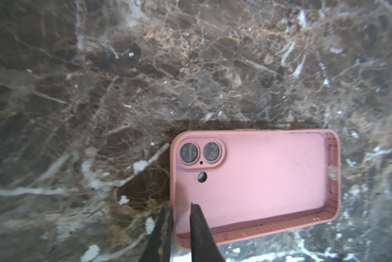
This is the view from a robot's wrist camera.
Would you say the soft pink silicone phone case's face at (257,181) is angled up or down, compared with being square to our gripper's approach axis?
Up

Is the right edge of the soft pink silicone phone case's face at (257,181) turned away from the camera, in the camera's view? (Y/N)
Y

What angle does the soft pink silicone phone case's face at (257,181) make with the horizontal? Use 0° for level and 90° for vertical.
0°

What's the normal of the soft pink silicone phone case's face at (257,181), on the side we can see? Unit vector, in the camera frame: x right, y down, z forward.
(0.33, 0.00, -0.94)

